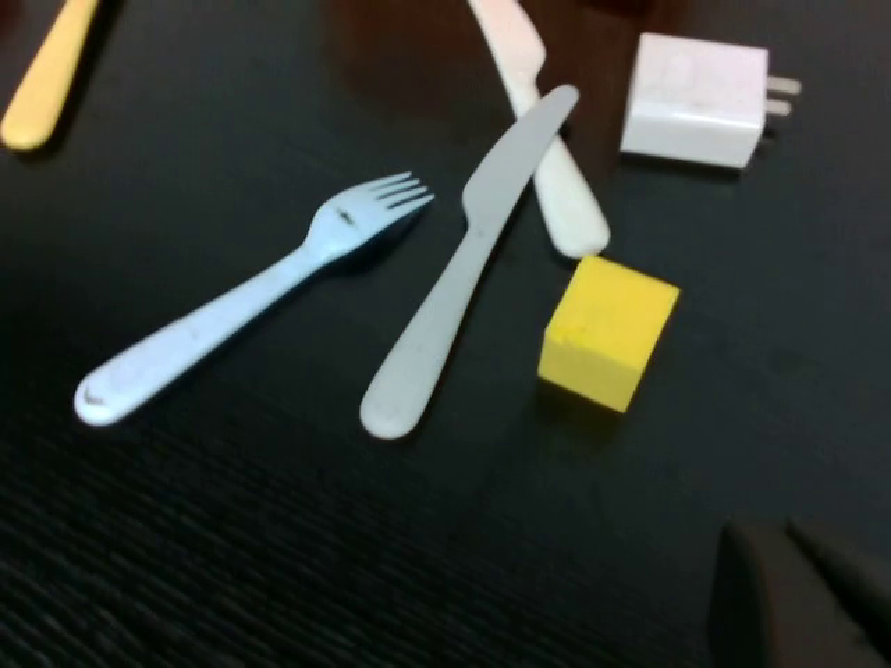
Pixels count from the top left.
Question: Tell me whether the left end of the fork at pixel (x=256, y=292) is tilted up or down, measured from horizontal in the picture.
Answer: down

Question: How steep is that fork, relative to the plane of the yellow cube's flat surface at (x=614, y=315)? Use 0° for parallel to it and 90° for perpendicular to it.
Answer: 0 deg

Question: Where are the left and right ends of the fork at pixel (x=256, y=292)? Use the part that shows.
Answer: (x=80, y=418) and (x=418, y=174)

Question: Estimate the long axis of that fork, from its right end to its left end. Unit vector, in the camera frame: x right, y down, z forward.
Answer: (-0.76, 0.60, -0.25)

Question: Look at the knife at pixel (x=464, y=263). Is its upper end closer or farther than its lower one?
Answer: farther

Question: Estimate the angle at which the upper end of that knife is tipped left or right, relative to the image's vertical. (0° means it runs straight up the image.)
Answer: right by 25 deg

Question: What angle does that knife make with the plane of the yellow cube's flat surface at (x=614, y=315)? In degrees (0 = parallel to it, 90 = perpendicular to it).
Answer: 3 deg

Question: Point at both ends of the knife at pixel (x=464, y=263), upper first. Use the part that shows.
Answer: (x=553, y=77) and (x=381, y=438)

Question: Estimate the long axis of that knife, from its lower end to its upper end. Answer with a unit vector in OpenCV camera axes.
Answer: (0.38, -0.82, 0.42)

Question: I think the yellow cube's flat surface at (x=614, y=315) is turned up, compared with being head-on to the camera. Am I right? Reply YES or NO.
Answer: YES

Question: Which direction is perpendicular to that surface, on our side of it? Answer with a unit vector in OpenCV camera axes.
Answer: (-0.04, -0.41, -0.91)

